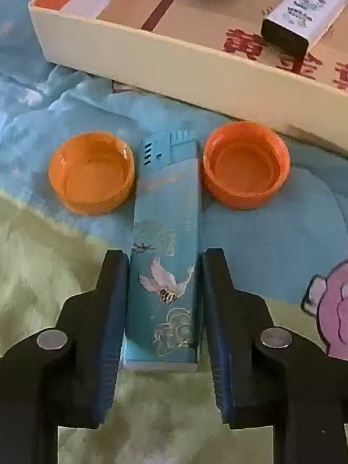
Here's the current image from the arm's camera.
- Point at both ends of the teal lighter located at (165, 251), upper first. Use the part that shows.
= (168, 130) and (162, 370)
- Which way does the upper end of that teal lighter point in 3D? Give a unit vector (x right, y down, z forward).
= [0.01, -0.93, 0.38]
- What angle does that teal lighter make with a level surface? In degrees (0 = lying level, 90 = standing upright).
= 1°
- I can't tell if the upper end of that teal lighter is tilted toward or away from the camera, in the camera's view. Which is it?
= Away
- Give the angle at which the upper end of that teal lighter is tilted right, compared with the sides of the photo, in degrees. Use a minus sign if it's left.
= 1
